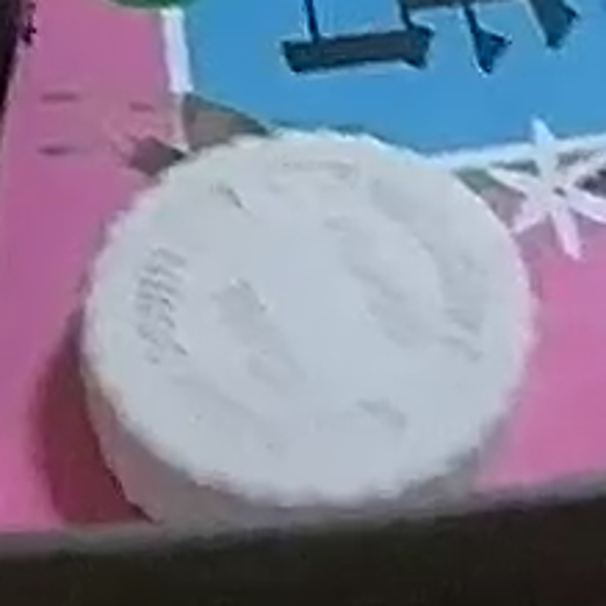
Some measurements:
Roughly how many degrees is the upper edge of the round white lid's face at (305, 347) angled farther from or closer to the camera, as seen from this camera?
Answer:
farther by 31°
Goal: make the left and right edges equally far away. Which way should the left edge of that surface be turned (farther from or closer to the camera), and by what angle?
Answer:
turn it farther from the camera by 1°
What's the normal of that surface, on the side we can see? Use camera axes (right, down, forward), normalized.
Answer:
x=0.02, y=-0.53, z=-0.85
